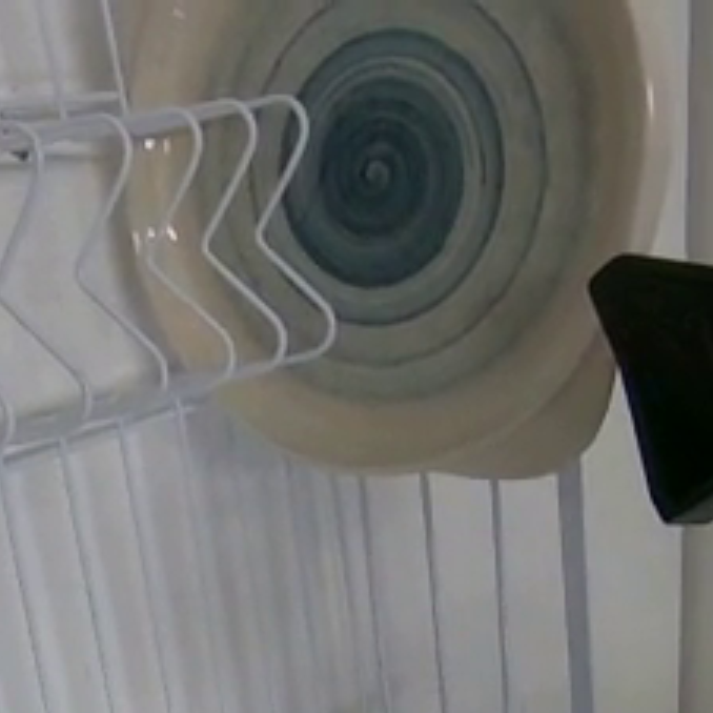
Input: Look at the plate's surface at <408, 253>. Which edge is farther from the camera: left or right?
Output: The left edge.
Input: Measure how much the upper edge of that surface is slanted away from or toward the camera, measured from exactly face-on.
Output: Toward the camera by 5 degrees.
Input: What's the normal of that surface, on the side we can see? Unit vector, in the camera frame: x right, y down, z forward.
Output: x=-0.59, y=0.12, z=-0.80
